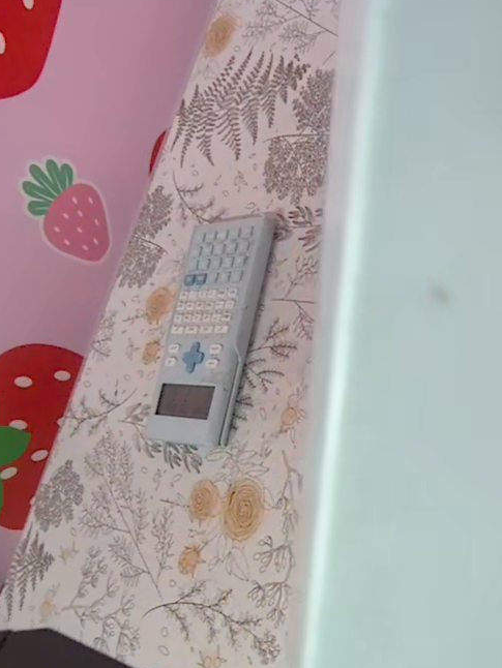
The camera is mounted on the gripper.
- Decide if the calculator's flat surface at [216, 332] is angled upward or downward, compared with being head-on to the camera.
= upward
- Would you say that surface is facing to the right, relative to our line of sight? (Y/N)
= N
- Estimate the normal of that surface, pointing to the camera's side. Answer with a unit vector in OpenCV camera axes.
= x=-0.68, y=-0.30, z=-0.67
